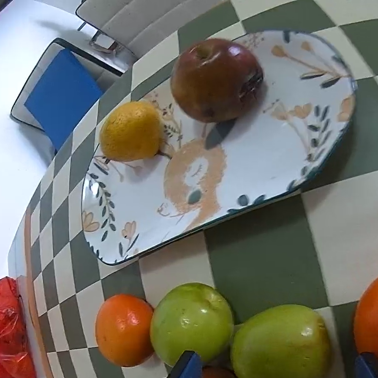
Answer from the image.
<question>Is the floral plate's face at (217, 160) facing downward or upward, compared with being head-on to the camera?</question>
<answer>upward</answer>
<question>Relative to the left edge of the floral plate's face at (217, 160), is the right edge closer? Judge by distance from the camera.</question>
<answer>yes</answer>
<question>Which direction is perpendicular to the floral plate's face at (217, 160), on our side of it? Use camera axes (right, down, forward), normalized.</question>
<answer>x=-0.65, y=-0.25, z=-0.72</answer>
